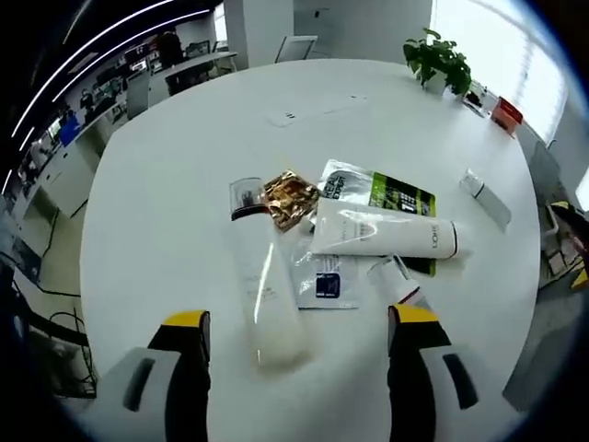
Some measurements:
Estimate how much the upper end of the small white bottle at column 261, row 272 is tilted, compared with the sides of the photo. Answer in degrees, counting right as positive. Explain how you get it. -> Ends: upper column 243, row 178; lower column 287, row 363
Result: -14
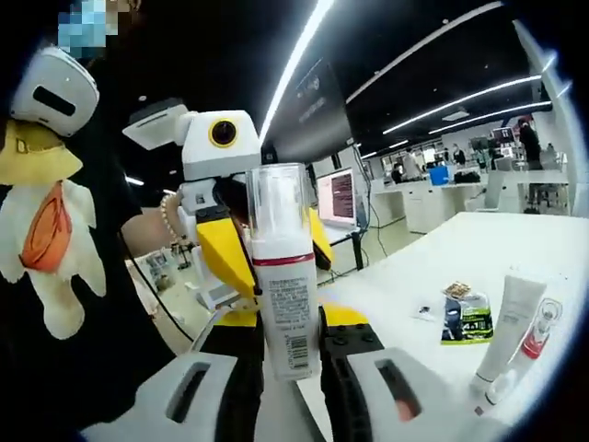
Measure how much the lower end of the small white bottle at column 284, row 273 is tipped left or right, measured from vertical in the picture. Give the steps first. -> Ends: lower column 296, row 379; upper column 275, row 164
Result: right by 6°
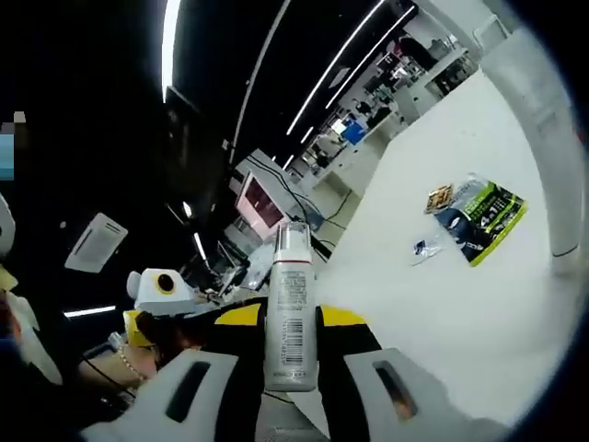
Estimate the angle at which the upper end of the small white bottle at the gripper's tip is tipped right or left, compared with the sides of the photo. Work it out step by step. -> Ends: upper column 294, row 222; lower column 288, row 391
Result: right by 2°
